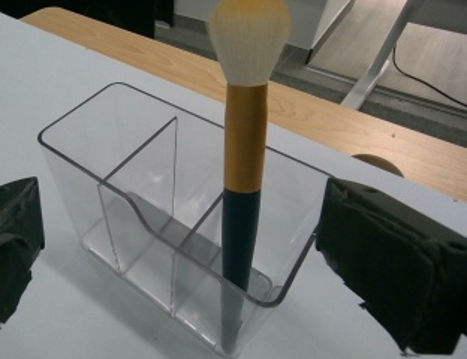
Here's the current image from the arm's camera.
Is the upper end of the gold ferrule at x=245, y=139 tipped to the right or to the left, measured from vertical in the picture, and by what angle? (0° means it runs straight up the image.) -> 2° to the right
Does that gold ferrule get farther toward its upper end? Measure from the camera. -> no
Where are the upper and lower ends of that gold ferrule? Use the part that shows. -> x=247, y=85 and x=244, y=192
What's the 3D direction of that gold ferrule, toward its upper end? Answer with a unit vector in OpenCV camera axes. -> x=0.01, y=-0.91, z=-0.42
